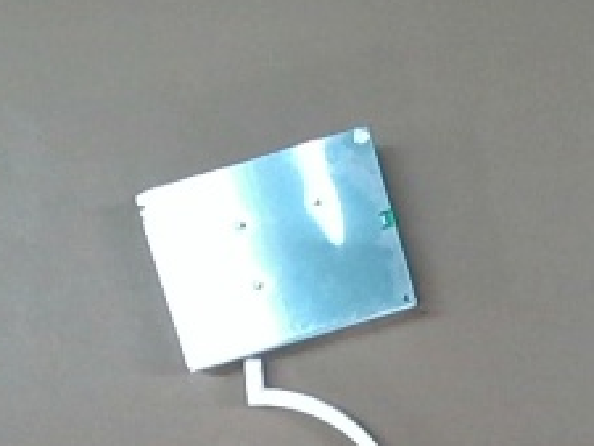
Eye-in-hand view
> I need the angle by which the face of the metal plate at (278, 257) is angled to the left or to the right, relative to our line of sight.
Left by 4°.
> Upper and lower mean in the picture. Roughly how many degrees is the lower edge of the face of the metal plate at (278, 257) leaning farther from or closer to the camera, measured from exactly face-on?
Closer by 6°.
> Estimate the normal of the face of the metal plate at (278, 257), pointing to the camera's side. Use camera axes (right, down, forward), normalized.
[-0.05, -0.13, -0.99]
